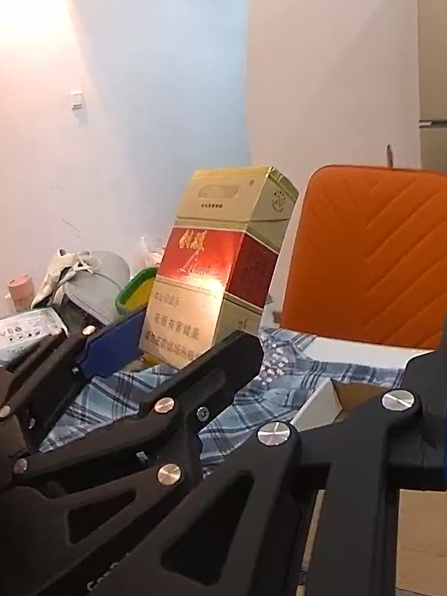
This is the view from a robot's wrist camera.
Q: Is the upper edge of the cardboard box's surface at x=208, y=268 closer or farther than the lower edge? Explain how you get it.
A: Normal (right, down, forward): (-0.71, -0.26, -0.65)
Result: farther
